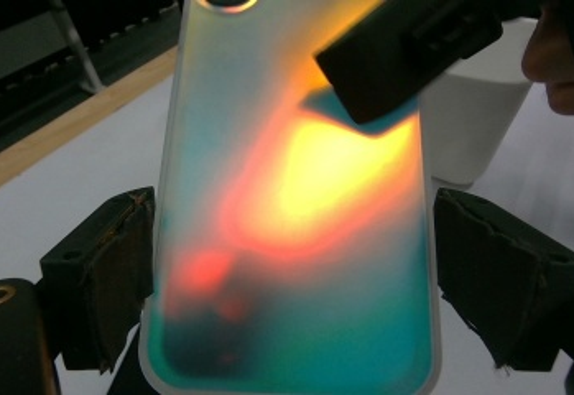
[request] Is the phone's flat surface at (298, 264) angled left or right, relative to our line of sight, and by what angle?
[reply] Right by 6°.
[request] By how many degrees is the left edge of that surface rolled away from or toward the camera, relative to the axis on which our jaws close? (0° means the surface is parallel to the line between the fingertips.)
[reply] 0°.
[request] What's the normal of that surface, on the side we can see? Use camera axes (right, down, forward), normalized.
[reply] x=0.07, y=-0.14, z=-0.99
